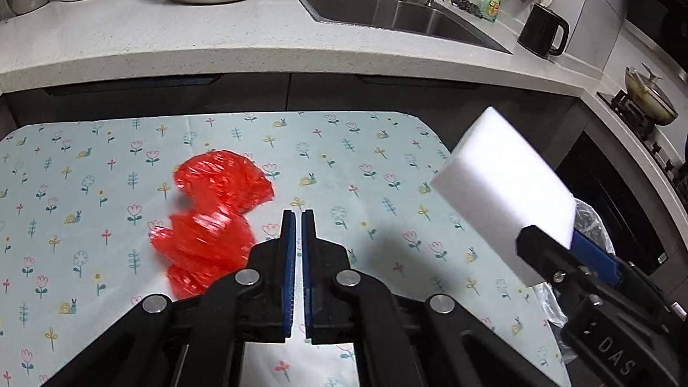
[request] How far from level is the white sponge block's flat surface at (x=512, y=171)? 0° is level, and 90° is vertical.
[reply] 14°
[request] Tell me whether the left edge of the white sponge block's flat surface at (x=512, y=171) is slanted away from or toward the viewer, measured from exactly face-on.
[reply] toward
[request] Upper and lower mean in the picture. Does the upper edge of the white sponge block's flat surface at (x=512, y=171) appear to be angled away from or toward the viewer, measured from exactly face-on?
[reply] away
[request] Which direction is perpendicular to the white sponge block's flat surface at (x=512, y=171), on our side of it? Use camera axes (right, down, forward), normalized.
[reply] x=0.27, y=-0.42, z=-0.87
